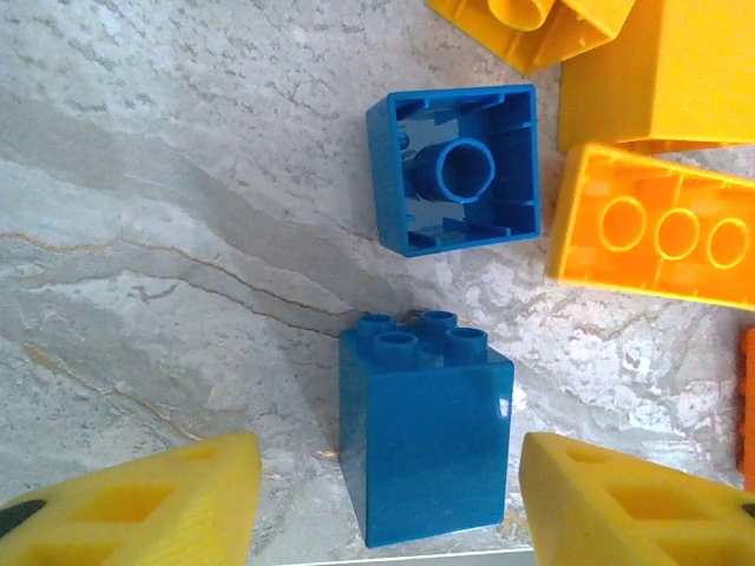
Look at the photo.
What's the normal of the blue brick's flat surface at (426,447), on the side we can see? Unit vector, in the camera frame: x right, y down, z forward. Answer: (0.20, 0.19, -0.96)
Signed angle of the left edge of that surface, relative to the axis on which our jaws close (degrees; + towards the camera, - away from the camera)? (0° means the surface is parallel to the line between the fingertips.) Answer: 13
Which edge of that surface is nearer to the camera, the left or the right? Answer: The left edge
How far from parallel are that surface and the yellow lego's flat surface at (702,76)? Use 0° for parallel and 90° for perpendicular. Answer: 2°
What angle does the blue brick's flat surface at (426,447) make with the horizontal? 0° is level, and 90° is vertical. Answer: 3°
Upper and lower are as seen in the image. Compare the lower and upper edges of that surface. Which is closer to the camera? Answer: The upper edge
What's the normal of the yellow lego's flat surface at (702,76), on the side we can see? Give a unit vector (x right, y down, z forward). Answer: (0.24, 0.18, -0.95)
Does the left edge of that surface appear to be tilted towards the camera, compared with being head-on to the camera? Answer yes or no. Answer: Yes
